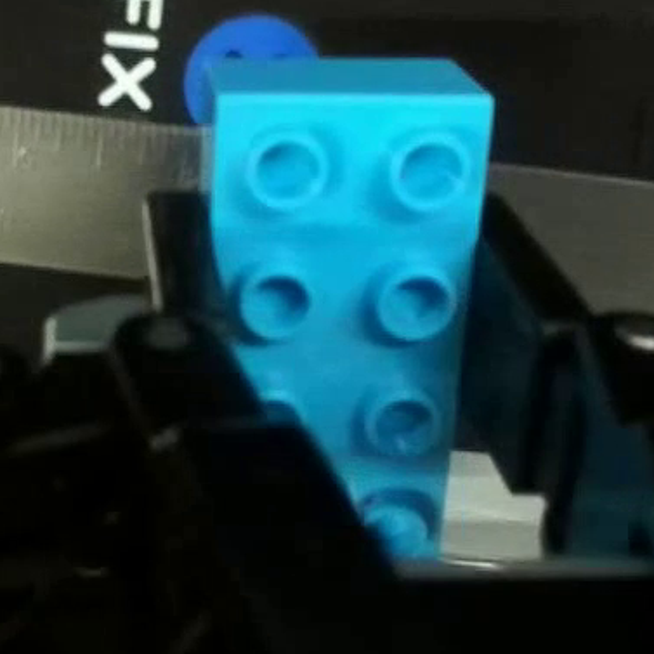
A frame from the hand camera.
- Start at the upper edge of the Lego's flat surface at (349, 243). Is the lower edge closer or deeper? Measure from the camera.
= deeper
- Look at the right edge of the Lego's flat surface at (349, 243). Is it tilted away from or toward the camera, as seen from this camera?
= away from the camera
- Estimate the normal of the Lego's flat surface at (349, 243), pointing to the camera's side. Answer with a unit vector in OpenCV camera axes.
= x=0.21, y=0.33, z=-0.92
